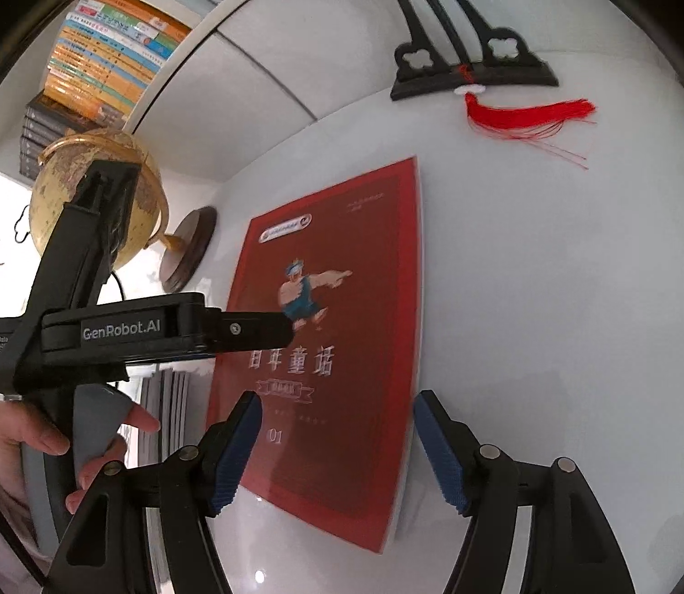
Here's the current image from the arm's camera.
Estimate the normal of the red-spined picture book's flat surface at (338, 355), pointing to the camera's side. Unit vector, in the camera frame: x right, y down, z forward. (-0.55, -0.35, -0.75)
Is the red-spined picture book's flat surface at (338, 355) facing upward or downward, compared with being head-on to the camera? up
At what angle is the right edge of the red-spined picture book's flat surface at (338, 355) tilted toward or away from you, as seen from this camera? 35 degrees toward
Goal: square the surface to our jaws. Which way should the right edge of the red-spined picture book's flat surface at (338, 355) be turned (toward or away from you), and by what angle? turn it 35 degrees away from me
